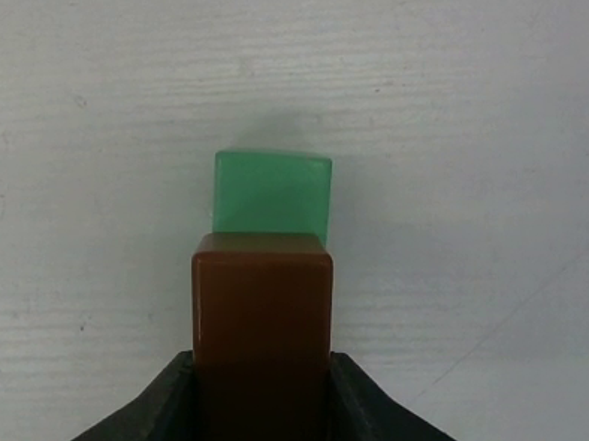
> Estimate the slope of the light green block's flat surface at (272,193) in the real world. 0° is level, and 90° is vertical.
1°
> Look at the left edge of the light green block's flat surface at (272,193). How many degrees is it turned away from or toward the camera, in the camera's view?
toward the camera by 2°
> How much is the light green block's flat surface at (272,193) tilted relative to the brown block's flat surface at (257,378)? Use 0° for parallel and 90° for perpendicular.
3°
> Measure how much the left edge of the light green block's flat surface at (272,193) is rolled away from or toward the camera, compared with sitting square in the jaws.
toward the camera by 2°
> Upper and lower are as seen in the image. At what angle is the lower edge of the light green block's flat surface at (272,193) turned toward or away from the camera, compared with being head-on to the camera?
away from the camera by 6°
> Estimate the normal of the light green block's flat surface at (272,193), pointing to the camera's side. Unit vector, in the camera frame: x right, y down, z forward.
x=0.07, y=0.15, z=-0.99
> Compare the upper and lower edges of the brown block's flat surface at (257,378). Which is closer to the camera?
the upper edge
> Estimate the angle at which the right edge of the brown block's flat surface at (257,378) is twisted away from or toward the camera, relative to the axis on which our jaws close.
away from the camera by 3°
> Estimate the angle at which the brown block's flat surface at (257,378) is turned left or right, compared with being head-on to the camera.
right by 2°
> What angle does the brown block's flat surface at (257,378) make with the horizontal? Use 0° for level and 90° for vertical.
2°
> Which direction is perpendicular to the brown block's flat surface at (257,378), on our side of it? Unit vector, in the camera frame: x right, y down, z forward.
x=0.09, y=0.11, z=-0.99
